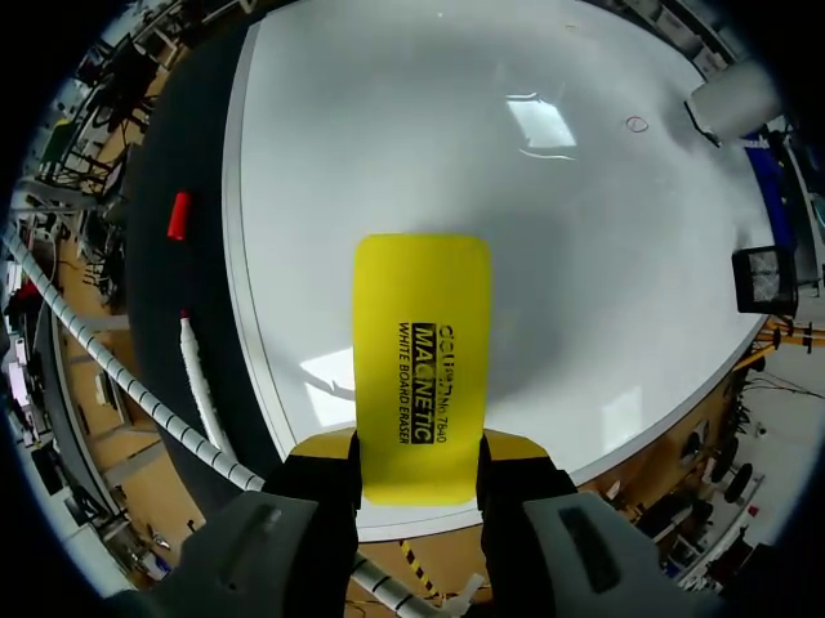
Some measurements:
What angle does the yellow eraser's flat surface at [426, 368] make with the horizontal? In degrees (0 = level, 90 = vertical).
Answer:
1°.
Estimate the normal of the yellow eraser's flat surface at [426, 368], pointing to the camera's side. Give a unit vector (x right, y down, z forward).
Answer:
(-0.02, -0.01, -1.00)
